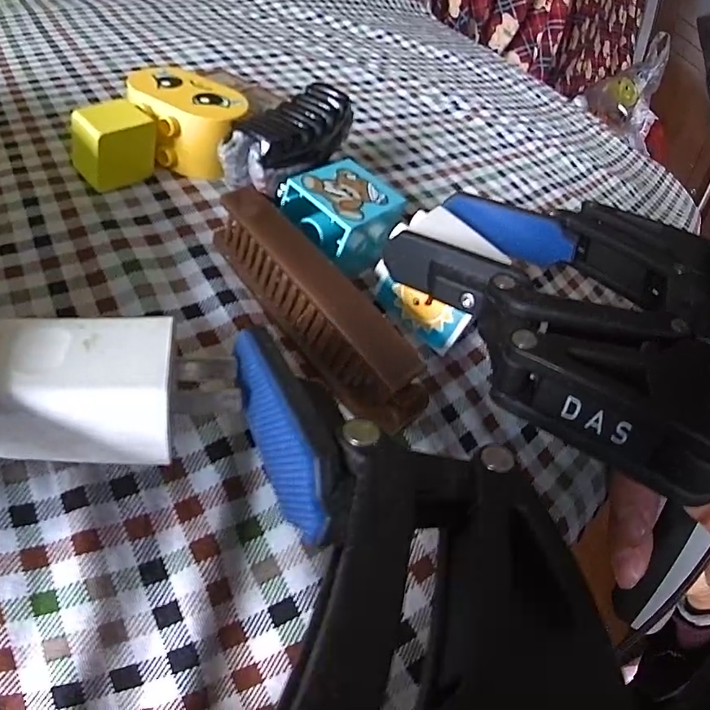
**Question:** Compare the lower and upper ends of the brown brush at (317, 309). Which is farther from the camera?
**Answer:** upper

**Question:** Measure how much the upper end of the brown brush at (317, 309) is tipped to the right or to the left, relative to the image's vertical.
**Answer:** left by 39 degrees

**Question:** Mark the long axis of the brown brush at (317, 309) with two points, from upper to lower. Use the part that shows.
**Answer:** (222, 198) and (407, 423)

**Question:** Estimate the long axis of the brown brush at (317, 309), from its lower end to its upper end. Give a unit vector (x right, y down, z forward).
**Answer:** (-0.62, -0.74, 0.28)

